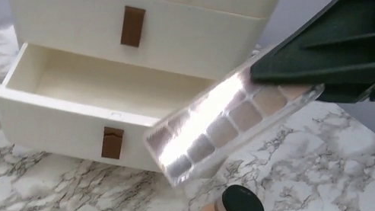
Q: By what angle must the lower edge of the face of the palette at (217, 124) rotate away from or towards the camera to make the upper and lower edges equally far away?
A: turn it 17 deg away from the camera
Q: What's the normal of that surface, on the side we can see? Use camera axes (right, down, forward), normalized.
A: [0.04, -0.35, -0.93]
